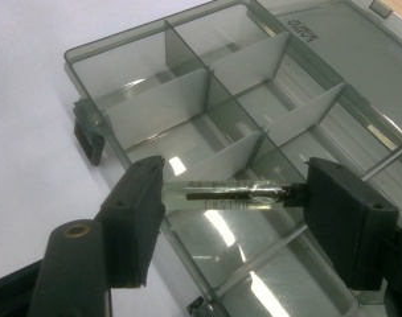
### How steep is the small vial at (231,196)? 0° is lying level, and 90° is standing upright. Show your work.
Ends: left (163,196); right (301,195)
Axis, right to left (right, down, forward): x=-1.00, y=0.01, z=0.07
Up: x=0.07, y=-0.46, z=-0.88
Result: 8°

